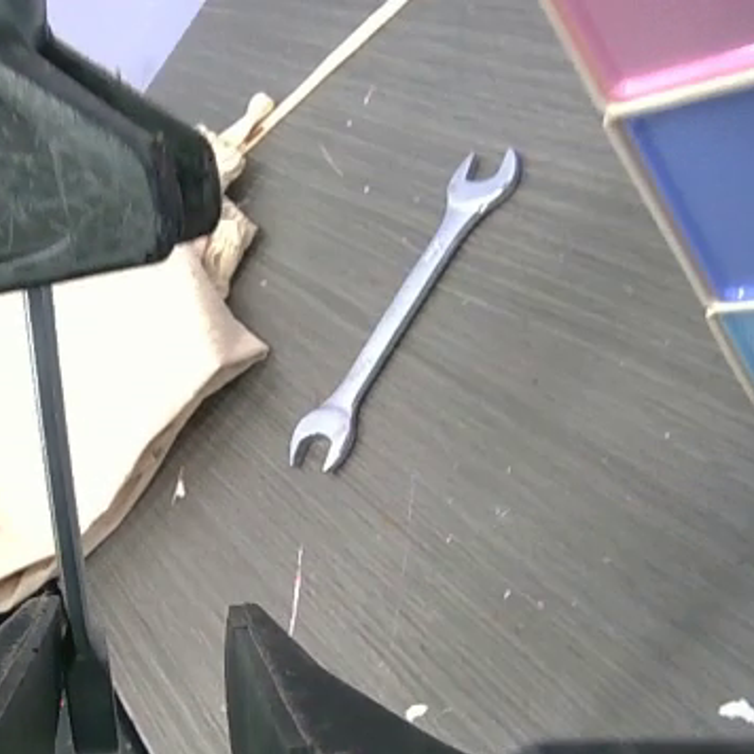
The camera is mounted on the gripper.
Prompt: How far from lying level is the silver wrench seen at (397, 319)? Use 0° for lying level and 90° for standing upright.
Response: 0 deg

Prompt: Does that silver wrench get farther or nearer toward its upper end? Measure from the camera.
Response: Farther

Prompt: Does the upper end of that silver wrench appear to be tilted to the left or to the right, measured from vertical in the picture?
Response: Right

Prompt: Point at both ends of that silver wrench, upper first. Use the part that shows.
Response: (505, 146) and (302, 470)

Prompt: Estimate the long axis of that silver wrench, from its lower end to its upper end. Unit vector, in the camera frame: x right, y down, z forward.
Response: (0.51, -0.84, 0.15)

